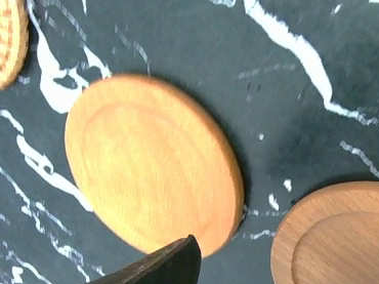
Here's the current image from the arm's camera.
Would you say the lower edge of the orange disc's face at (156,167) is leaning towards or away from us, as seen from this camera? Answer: Away from us.
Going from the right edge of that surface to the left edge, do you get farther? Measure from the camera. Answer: Yes.
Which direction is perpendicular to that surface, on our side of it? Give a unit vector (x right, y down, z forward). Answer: (-0.55, 0.36, -0.75)
